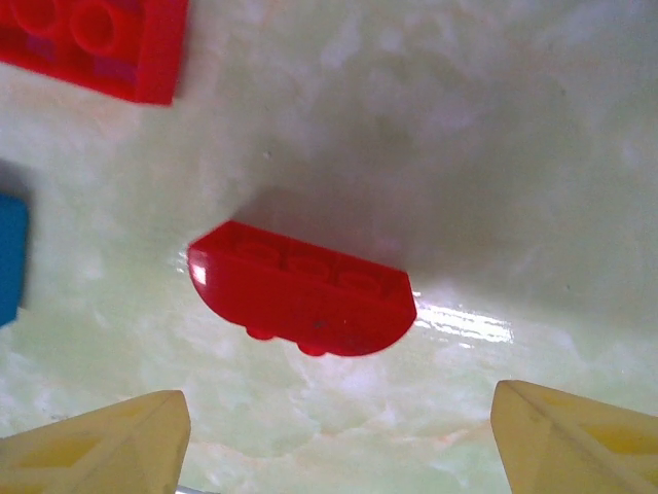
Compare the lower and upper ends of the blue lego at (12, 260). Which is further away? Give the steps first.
Ends: lower (8, 325); upper (15, 196)
Axis, upper to lower (right, down, forward): x=-0.28, y=0.91, z=0.29
Result: lower
